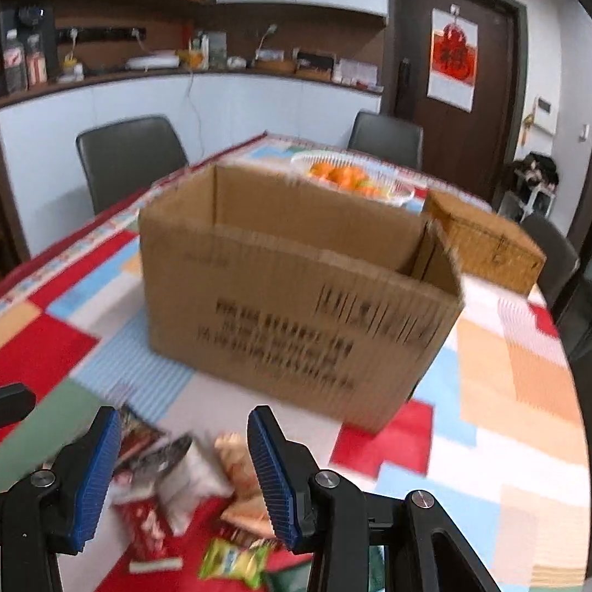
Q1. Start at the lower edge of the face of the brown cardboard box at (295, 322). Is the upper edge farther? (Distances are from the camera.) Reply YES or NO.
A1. NO

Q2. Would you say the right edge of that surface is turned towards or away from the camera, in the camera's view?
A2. Towards.

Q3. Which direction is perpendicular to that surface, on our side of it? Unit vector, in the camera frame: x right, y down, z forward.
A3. [-0.23, 0.56, -0.80]

